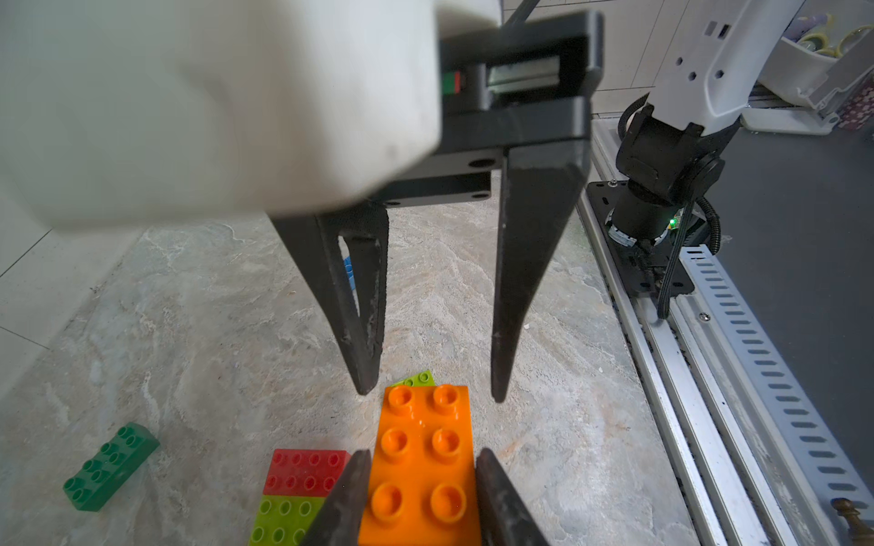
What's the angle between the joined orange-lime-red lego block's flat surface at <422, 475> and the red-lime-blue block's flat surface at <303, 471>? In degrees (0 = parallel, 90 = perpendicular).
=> 12°
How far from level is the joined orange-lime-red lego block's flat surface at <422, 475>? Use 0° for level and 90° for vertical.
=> 12°
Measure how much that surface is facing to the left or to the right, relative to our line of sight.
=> right by 1°
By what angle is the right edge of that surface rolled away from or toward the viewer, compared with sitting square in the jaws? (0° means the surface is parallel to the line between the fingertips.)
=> away by 1°
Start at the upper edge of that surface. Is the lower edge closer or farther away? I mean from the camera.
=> closer
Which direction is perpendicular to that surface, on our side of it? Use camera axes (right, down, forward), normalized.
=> x=0.04, y=-0.78, z=-0.63
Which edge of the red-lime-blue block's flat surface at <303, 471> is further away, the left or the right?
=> left
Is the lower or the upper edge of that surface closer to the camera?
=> lower
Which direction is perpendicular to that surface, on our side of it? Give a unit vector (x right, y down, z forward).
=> x=-0.07, y=-0.65, z=-0.75
